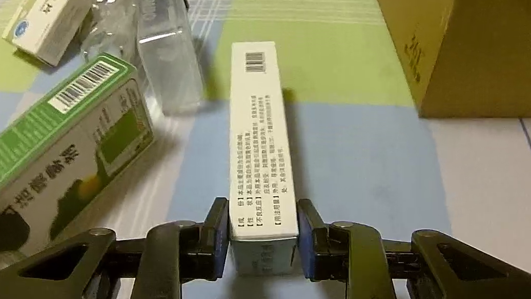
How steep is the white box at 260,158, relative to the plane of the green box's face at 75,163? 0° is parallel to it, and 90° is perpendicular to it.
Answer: 34°
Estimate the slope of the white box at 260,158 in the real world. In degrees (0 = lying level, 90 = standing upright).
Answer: 1°
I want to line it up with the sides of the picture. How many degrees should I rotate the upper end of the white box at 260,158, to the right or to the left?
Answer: Turn it 3° right
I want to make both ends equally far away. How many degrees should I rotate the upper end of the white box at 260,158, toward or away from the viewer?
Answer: Turn it 42° toward the viewer
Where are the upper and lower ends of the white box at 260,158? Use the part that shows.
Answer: 254,42 and 267,274
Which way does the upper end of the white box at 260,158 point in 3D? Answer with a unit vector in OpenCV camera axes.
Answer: x=-0.05, y=-0.78, z=0.62
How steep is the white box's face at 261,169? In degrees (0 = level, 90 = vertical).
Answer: 2°
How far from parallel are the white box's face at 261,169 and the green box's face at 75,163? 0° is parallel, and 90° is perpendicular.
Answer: 87°
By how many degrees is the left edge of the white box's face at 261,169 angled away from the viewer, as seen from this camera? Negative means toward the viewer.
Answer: 3
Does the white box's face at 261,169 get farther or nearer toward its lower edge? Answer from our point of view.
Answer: Nearer
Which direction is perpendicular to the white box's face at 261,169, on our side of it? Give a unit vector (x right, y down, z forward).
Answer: x=-0.03, y=-0.63, z=-0.78
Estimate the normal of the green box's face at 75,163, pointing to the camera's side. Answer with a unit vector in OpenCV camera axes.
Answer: x=0.85, y=0.36, z=-0.38
